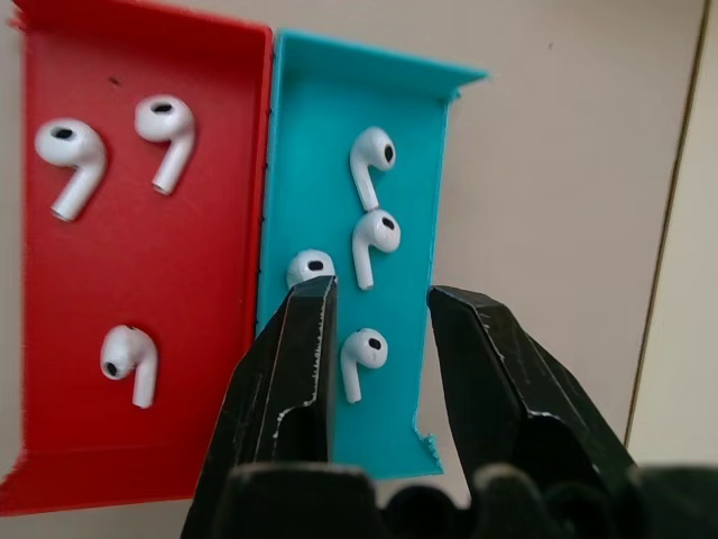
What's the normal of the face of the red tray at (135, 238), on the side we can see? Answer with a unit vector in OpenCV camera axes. [0.29, 0.14, -0.95]
